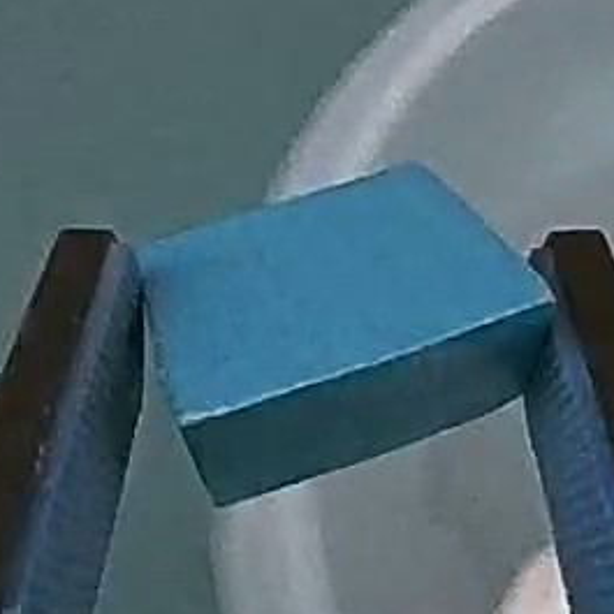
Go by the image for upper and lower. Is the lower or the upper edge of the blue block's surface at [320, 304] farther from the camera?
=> upper
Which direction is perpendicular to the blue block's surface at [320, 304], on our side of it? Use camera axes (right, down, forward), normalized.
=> [-0.17, -0.80, -0.58]
